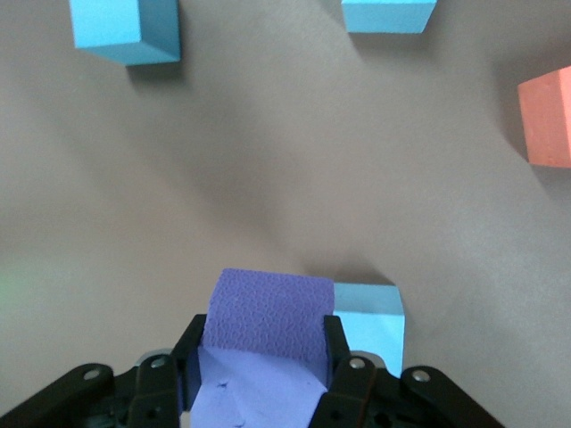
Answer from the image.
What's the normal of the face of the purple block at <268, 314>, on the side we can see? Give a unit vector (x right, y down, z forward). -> x=0.07, y=-0.92, z=-0.40
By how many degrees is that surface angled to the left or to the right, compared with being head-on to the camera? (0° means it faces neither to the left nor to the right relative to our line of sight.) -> right by 4 deg
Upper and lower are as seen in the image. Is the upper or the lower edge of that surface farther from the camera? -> upper
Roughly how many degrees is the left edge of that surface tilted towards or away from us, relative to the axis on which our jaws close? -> towards by 5 deg
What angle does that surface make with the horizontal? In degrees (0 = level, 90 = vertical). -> 78 deg
